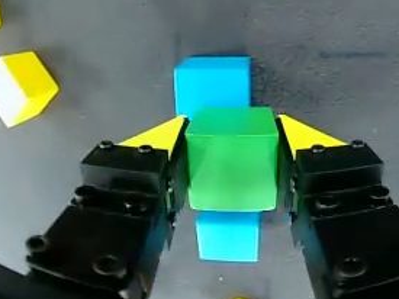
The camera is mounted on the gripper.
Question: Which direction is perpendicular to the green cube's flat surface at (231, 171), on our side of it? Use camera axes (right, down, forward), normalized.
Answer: (-0.18, 0.46, -0.87)

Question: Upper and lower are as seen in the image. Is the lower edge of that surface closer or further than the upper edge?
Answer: Further.

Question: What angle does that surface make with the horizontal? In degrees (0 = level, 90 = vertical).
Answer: 1 degree.

